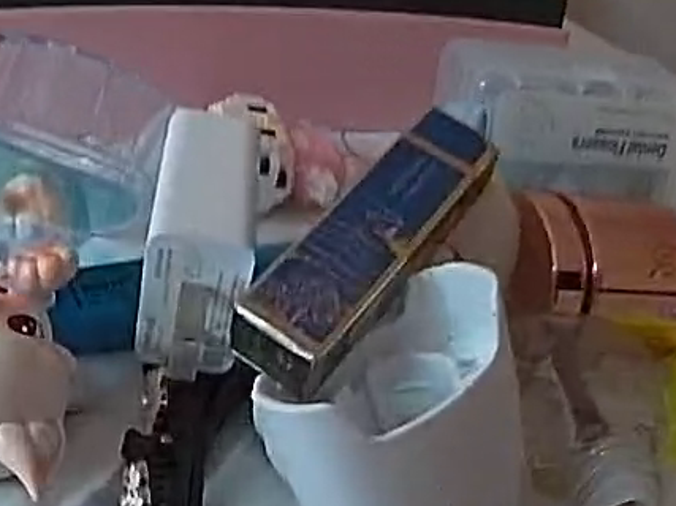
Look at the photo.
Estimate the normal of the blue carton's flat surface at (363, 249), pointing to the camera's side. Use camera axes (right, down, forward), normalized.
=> (0.14, -0.65, -0.74)
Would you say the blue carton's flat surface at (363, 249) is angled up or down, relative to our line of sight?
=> up
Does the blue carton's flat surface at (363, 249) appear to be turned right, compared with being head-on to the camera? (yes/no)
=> yes
